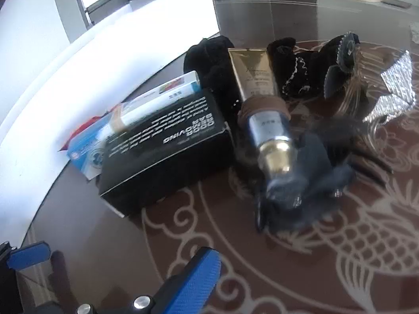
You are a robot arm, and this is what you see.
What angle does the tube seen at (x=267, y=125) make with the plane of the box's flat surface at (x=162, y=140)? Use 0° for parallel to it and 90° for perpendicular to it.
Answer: 4 degrees
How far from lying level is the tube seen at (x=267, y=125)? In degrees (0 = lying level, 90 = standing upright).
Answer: 4 degrees
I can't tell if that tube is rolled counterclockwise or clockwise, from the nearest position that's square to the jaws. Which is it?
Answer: CCW
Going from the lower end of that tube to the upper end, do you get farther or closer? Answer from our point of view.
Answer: farther
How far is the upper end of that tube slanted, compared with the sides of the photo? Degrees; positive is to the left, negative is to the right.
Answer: 16
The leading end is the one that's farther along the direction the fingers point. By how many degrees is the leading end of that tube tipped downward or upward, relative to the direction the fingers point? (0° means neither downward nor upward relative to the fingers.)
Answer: 45 degrees up
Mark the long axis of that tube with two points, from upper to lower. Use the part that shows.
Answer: (x=245, y=43) and (x=292, y=206)
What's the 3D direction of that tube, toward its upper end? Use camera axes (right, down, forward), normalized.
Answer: (-0.08, -0.76, 0.64)
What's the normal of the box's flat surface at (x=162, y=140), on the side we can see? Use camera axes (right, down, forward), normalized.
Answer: (-0.36, -0.64, -0.68)
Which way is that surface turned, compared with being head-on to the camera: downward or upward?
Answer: up
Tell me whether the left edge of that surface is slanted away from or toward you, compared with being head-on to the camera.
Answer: away
